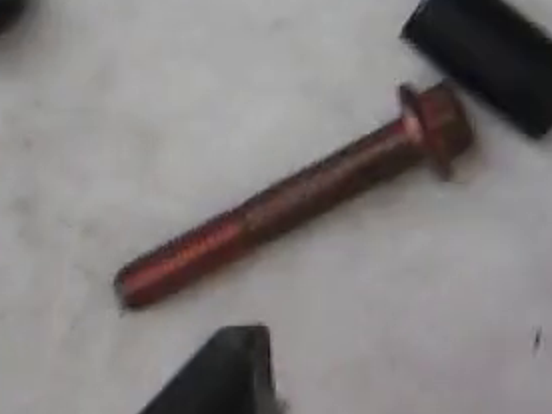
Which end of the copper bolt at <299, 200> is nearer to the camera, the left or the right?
the right end
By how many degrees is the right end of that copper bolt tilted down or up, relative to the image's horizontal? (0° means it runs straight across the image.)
up by 28 degrees
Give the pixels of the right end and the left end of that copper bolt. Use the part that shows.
<466, 112> and <118, 296>
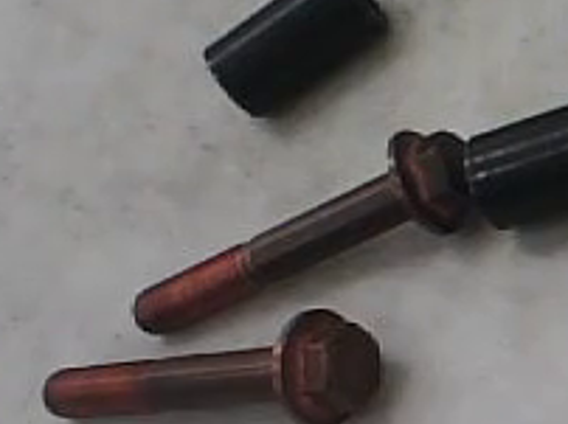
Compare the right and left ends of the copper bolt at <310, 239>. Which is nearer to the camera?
the right end
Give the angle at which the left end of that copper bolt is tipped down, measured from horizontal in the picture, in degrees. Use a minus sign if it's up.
26
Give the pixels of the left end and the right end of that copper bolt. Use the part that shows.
<137, 323> and <470, 160>
